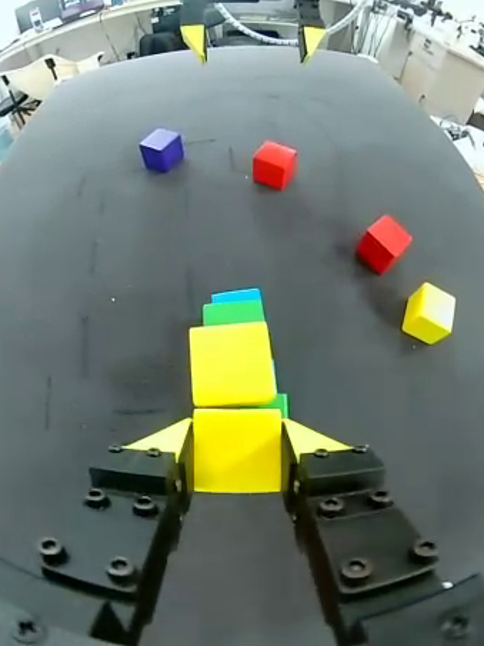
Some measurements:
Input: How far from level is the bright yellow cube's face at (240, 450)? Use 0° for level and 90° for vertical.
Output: 10°
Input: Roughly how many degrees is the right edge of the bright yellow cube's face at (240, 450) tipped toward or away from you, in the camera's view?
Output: away from me by 2°
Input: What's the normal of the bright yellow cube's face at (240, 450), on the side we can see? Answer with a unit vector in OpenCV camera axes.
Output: (0.03, -0.17, -0.98)
